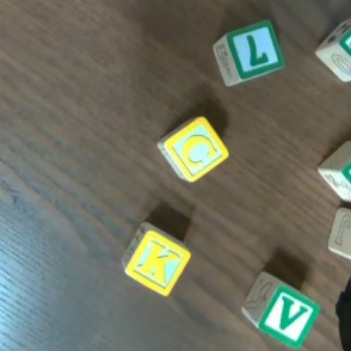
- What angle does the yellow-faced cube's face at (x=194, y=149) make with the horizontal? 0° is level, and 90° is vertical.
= 0°.
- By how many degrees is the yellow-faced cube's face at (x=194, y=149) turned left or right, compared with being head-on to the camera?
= Right by 13°.
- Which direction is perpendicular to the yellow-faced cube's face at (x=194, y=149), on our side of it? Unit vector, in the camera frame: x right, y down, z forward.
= x=0.18, y=0.07, z=-0.98
